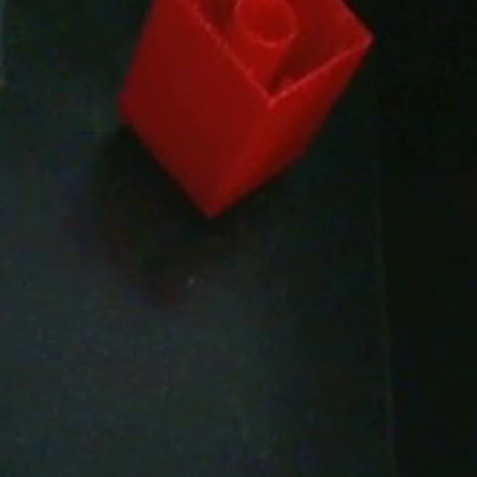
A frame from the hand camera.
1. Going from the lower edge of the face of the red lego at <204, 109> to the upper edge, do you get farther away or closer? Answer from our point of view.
closer
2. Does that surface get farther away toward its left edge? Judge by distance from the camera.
yes
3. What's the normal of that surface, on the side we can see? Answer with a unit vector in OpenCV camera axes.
x=-0.63, y=0.51, z=-0.58
